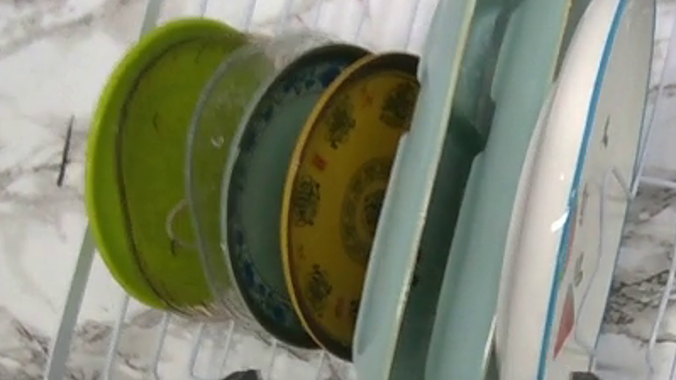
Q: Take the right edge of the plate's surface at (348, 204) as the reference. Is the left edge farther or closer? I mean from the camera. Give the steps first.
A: Normal (right, down, forward): [0.76, 0.12, -0.63]
Result: Closer
